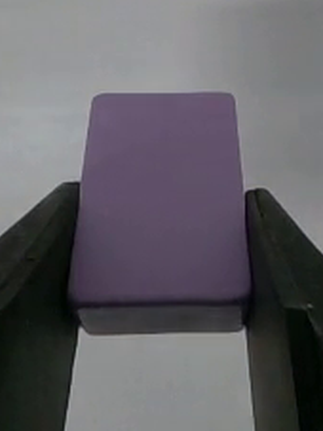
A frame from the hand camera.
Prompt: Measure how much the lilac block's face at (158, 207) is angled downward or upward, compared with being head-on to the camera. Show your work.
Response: Normal (right, down, forward): x=-0.07, y=-0.62, z=-0.78
Result: upward by 39 deg

